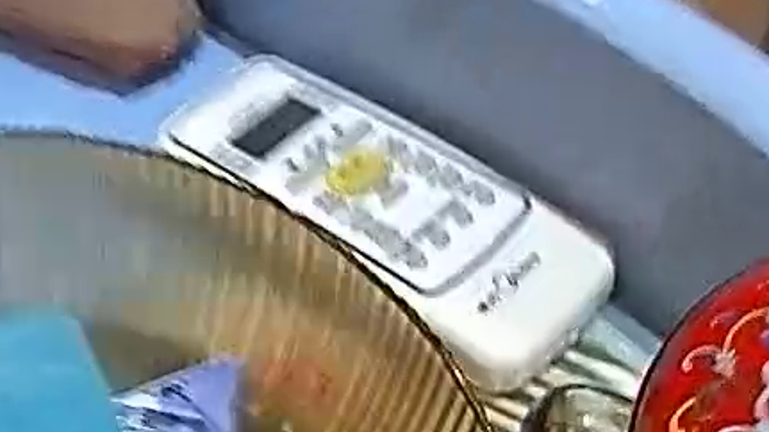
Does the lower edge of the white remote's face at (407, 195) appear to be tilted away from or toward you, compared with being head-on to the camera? toward
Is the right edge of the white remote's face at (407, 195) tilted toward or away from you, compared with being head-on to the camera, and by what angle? toward by 2 deg
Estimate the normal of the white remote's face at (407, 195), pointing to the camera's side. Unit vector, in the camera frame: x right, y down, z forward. x=-0.04, y=-0.70, z=-0.71
